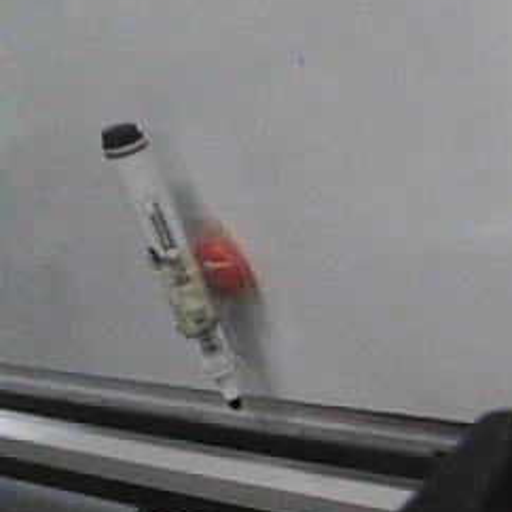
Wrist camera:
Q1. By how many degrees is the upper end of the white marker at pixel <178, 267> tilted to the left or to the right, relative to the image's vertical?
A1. 24° to the left

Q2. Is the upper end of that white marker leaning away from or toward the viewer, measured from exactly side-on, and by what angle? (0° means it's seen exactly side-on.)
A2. 25° toward the viewer

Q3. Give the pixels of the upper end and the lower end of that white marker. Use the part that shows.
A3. <115, 124> and <239, 406>

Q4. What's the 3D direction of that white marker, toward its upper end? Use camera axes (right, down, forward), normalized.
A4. x=-0.32, y=-0.85, z=-0.43

